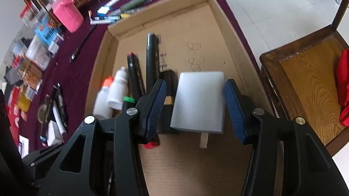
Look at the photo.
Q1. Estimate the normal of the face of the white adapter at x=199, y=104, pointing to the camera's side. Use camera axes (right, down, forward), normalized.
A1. x=-0.36, y=-0.27, z=-0.89

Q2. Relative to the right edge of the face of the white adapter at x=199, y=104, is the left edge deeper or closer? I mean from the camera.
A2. Deeper

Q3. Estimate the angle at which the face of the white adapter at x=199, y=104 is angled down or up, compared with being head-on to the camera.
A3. Up by 13 degrees

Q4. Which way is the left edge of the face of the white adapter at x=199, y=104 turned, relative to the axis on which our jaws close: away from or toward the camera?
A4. Away

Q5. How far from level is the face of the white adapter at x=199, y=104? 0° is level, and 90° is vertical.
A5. 5 degrees

